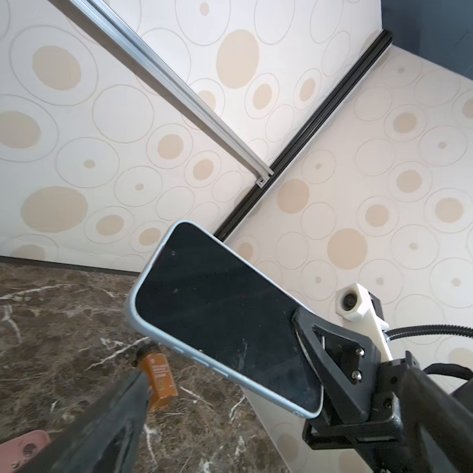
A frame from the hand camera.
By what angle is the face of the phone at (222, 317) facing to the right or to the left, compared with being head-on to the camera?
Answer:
Right by 35 deg
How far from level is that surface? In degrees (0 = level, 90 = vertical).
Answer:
30 deg
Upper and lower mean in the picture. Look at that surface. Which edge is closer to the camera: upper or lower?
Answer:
Lower
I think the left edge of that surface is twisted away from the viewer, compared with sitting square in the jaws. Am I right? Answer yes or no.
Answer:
No
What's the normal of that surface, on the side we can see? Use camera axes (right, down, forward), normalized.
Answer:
x=0.59, y=-0.45, z=-0.67
